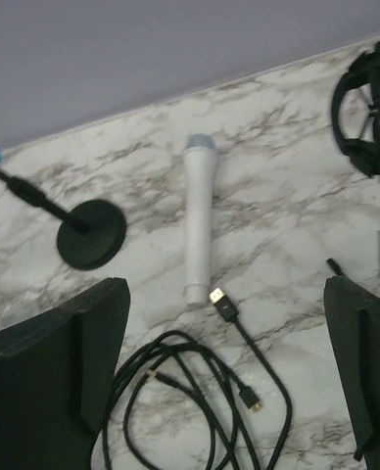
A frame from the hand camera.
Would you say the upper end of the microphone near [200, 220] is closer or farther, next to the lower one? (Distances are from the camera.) farther
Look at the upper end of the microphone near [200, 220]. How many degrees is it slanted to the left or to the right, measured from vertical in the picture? 1° right
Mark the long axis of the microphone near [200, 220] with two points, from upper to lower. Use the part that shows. [202, 134] and [198, 305]
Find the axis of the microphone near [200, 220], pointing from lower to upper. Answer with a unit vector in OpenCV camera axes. x=0.03, y=-0.94, z=0.33
